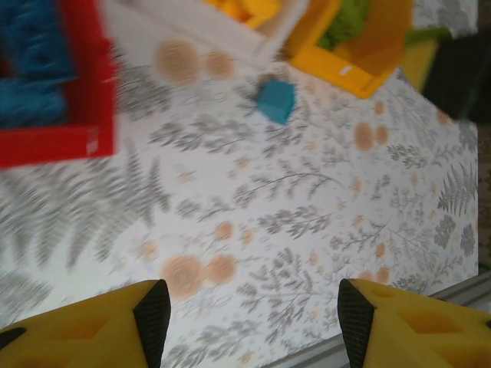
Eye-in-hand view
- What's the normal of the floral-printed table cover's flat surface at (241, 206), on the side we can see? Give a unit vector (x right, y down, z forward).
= [0.51, 0.01, -0.86]
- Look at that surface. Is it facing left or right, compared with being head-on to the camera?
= Right
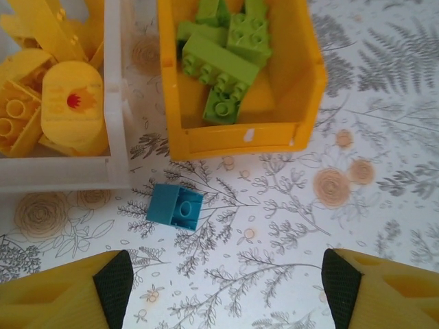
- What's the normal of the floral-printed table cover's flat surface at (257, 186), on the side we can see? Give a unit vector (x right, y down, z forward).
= [0.18, -0.22, -0.96]
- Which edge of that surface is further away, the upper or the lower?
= Upper
